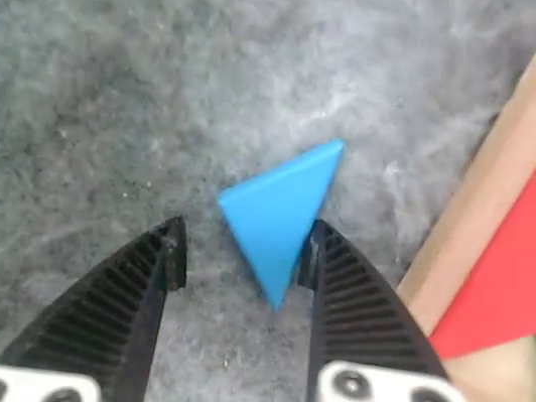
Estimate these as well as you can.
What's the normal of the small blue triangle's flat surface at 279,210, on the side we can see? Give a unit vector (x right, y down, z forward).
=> x=0.06, y=0.25, z=-0.97
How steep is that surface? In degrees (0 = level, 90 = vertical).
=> 2 degrees
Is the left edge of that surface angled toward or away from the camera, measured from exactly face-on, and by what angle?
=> 5 degrees toward
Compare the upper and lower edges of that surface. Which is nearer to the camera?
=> upper
